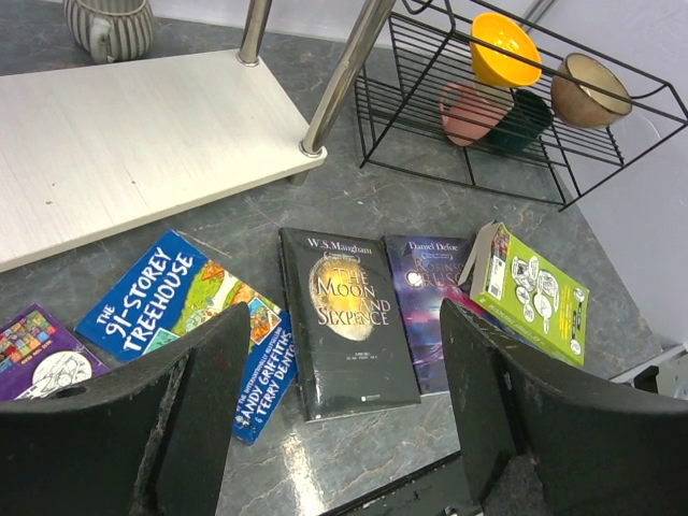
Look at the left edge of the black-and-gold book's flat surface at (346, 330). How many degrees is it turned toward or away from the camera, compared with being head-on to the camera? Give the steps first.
Normal (right, down, forward): (0.54, -0.44, -0.72)
Result: toward the camera by 35 degrees
